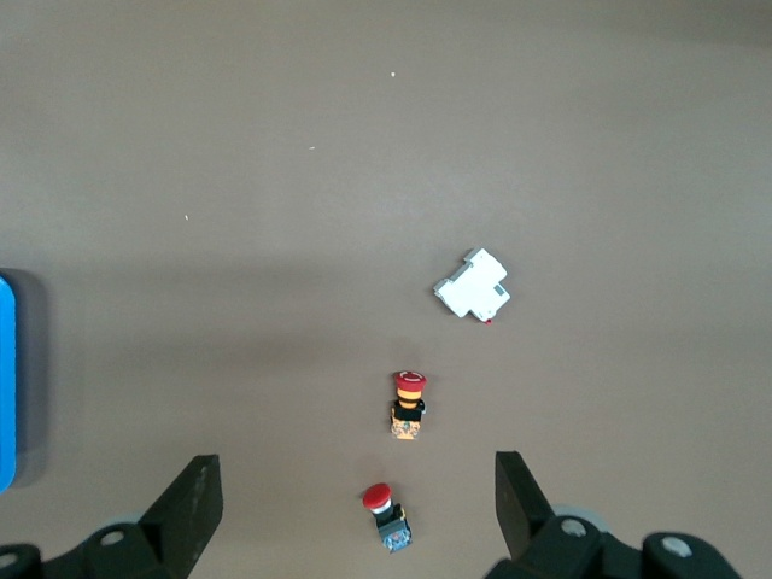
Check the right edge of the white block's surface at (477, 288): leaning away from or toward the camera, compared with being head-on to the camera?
away
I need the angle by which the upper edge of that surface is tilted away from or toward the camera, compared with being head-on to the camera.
6 degrees toward
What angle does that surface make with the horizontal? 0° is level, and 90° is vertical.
1 degree
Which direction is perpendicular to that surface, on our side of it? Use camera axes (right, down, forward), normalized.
(0.07, 0.10, -0.99)
